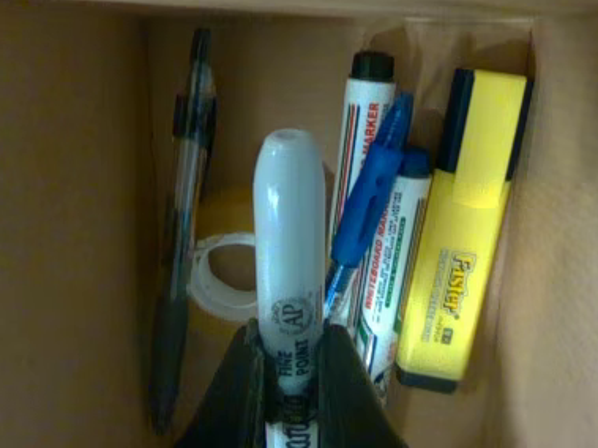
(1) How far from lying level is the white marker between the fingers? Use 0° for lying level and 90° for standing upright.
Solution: 5°
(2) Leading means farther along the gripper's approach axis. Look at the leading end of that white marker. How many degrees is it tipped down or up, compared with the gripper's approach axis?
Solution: 74° up
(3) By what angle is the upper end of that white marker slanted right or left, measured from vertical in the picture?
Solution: 1° left
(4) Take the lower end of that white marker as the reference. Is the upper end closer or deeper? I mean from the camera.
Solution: Closer
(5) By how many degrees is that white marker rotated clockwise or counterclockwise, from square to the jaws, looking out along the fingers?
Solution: 1° counterclockwise
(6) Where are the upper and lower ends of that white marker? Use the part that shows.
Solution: (290, 130) and (293, 422)
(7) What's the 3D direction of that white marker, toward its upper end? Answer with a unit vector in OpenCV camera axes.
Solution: (-0.01, -0.97, -0.26)
